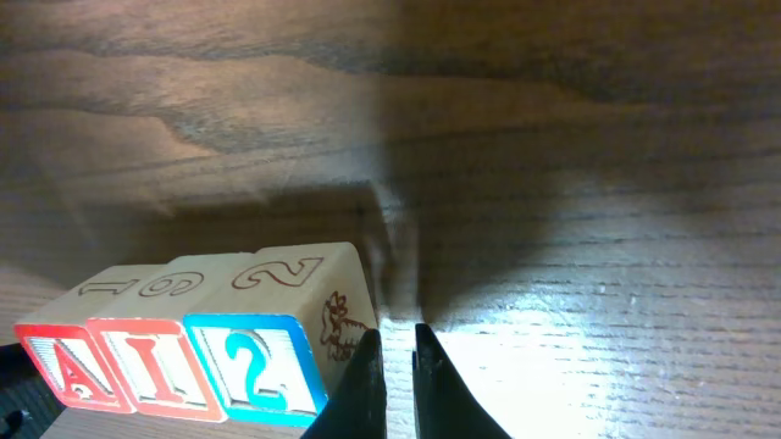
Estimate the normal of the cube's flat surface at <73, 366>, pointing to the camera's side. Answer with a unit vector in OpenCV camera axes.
[-0.28, 0.40, -0.87]
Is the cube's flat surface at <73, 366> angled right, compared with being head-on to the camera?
No
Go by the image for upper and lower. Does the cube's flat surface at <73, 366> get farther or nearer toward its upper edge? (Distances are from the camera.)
Nearer
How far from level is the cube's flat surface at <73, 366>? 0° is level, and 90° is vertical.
1 degree
